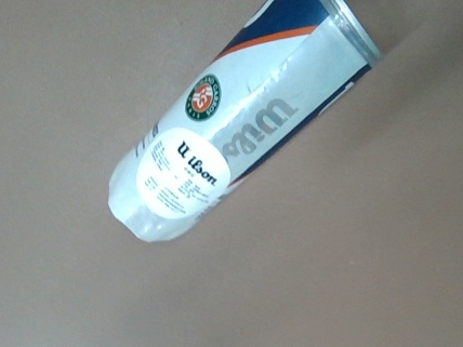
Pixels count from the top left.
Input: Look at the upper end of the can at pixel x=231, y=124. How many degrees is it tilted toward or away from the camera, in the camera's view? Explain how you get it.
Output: Ends: upper x=346, y=4; lower x=129, y=230
Axis, lower to upper (right, down, forward): [0.67, -0.63, -0.39]
Result: Toward by 21°
